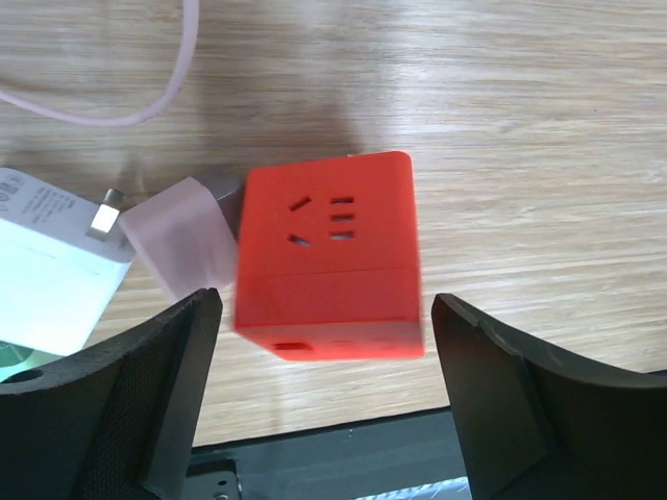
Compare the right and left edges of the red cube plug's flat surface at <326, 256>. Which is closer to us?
Right
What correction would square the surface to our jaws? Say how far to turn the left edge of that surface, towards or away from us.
Turn it 13 degrees towards us
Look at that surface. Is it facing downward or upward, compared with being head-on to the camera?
Up
